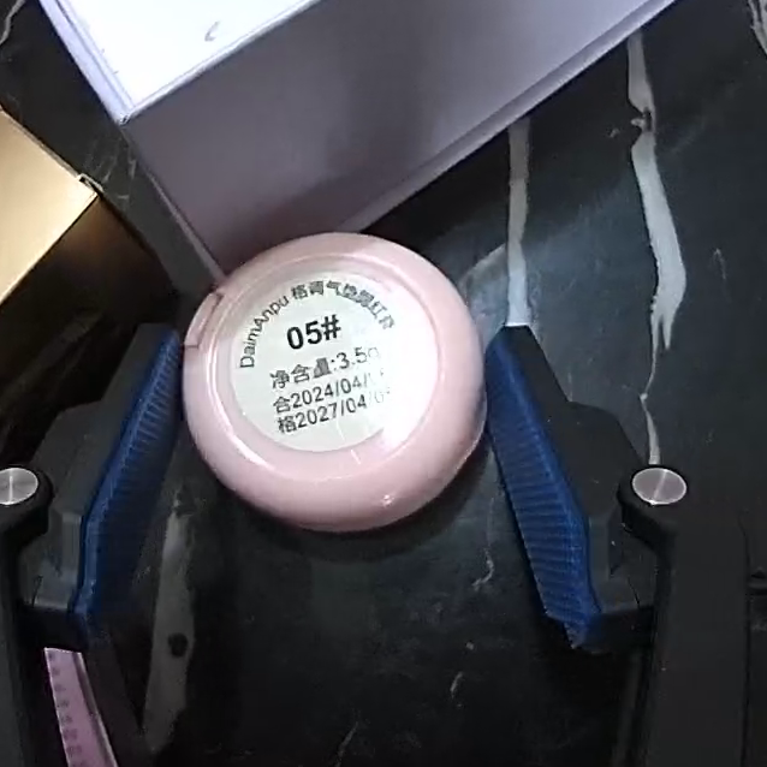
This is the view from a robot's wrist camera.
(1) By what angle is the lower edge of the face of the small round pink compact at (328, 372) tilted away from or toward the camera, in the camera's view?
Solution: 16° toward
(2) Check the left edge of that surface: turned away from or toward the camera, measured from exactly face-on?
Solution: Away
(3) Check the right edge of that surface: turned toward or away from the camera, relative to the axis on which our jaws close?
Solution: Toward
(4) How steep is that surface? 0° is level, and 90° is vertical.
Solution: 1°
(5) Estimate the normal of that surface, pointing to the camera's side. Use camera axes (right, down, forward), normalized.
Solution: x=-0.13, y=-0.25, z=-0.96
